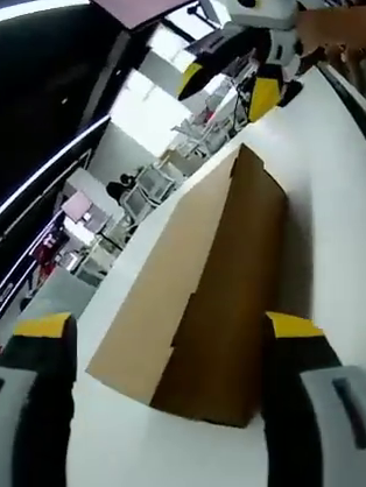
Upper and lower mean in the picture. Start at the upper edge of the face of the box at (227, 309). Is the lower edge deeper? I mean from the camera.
no
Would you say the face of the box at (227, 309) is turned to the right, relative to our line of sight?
yes
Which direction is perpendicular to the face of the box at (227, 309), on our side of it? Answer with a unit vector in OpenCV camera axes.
x=0.59, y=-0.35, z=-0.73
